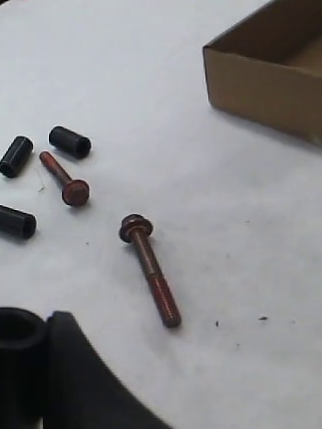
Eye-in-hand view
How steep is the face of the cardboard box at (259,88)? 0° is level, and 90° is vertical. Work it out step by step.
Normal (right, down, forward): x=-0.70, y=0.56, z=-0.45
Up: x=-0.12, y=-0.70, z=-0.71
Result: 89 degrees
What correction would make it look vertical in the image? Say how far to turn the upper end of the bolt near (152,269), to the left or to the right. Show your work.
Ends: upper (130,215); lower (175,327)
Result: turn it to the right by 22 degrees
